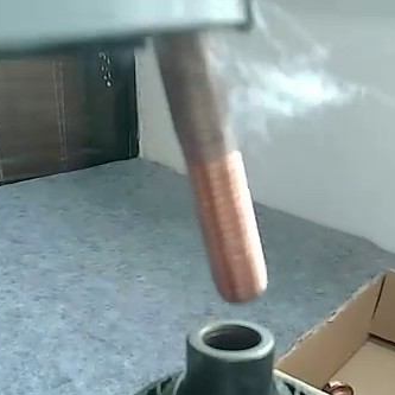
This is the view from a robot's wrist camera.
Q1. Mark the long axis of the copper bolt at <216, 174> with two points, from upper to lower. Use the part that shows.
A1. <178, 32> and <249, 300>

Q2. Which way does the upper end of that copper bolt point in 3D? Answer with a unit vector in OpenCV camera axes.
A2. x=-0.26, y=-0.93, z=-0.27

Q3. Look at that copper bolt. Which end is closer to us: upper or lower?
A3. the upper end

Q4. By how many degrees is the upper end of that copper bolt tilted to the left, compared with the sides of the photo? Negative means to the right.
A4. 15

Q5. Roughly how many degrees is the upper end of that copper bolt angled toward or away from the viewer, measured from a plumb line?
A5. 2° away from the viewer

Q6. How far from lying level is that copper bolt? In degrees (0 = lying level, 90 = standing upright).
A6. 75°

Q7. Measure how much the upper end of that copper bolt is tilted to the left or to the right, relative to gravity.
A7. 15° to the left

